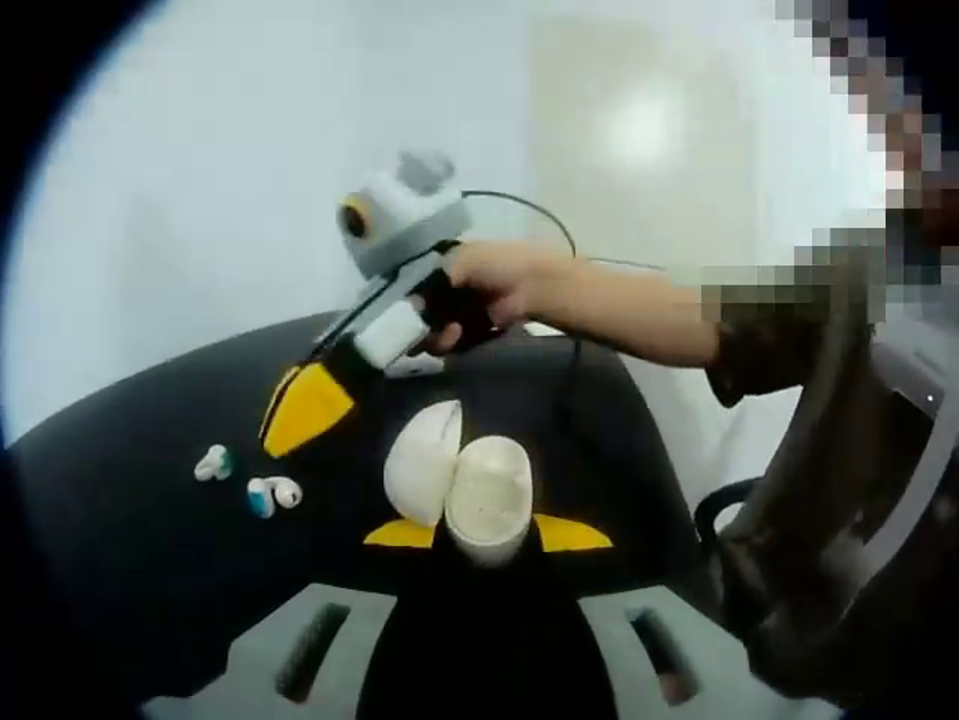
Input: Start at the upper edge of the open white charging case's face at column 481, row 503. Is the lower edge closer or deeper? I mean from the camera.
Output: Closer.
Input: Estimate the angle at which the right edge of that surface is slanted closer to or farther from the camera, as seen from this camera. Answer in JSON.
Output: {"direction": "farther", "degrees": 7}
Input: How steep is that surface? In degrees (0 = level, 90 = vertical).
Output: 6°.
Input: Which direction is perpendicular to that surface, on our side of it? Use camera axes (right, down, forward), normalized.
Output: (0.09, -0.93, -0.36)
